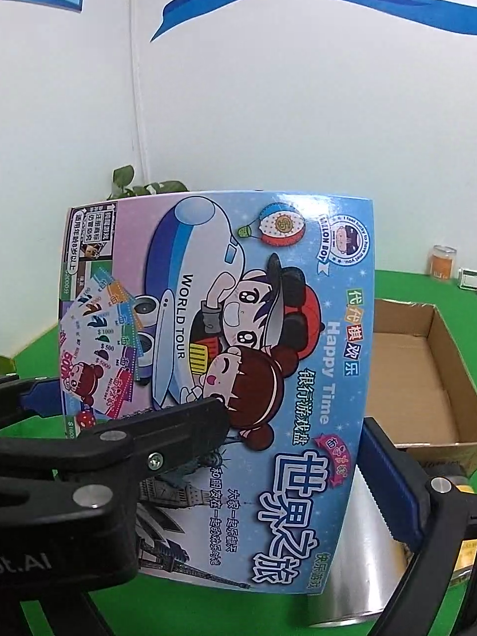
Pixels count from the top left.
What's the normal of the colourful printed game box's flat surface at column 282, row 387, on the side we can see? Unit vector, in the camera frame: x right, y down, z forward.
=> (-0.10, -0.10, -0.99)
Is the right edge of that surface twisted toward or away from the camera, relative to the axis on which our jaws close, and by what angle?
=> Toward by 6°
